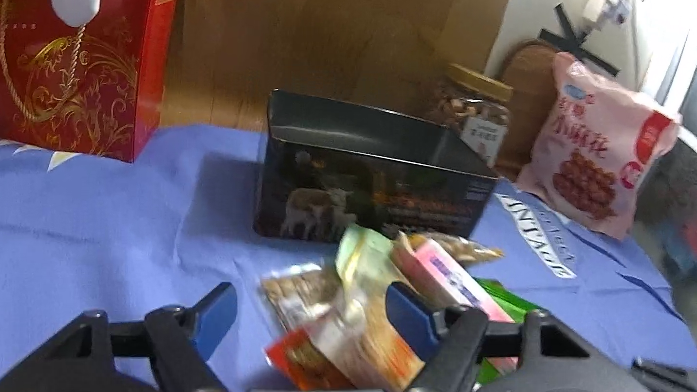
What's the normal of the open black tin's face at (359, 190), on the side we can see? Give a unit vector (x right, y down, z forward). [0.21, 0.52, -0.83]
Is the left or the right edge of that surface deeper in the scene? right
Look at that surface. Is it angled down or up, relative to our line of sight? down
